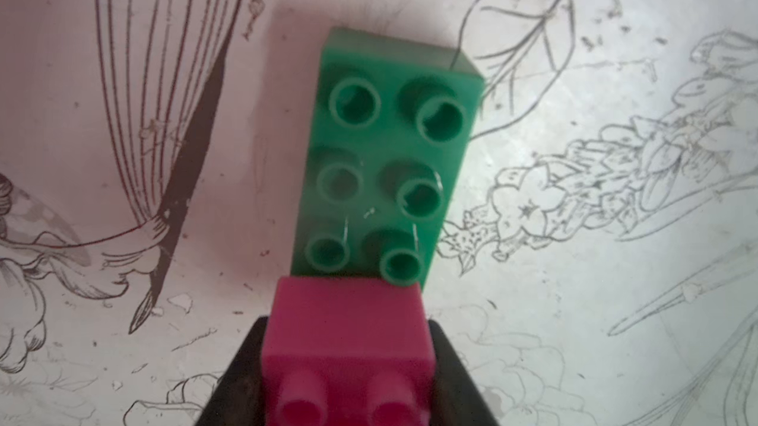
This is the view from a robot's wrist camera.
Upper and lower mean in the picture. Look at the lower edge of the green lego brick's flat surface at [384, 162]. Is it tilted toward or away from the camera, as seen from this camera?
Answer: Away.
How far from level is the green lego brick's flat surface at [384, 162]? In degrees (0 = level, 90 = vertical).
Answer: 3°.
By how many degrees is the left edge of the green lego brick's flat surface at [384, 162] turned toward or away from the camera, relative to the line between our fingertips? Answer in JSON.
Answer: {"direction": "away", "degrees": 3}
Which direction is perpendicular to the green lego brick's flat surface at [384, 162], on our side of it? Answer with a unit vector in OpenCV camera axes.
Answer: x=0.02, y=0.53, z=-0.85
